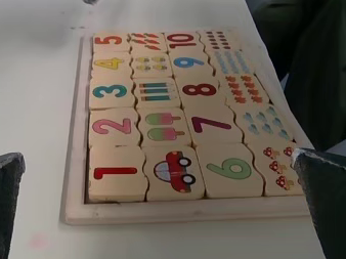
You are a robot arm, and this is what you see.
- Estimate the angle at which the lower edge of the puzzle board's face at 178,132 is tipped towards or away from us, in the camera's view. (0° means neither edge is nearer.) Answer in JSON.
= {"direction": "towards", "degrees": 52}
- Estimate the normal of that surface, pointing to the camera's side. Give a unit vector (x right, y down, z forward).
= (0.06, -0.79, -0.61)
